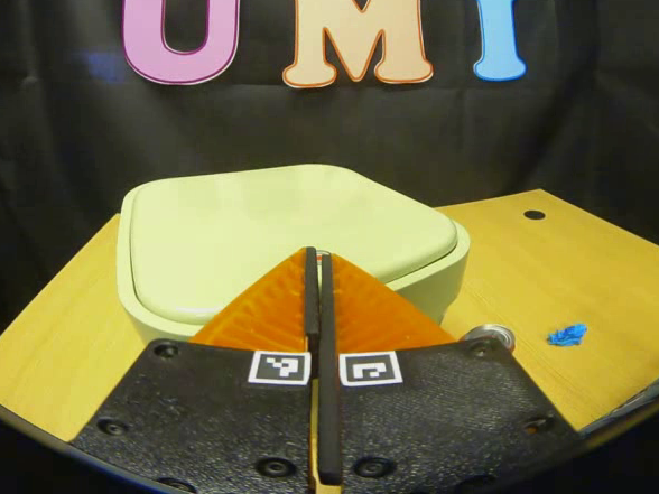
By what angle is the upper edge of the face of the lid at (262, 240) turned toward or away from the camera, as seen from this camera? 57° away from the camera
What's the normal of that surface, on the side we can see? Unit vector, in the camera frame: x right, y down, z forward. (0.00, -0.82, -0.57)
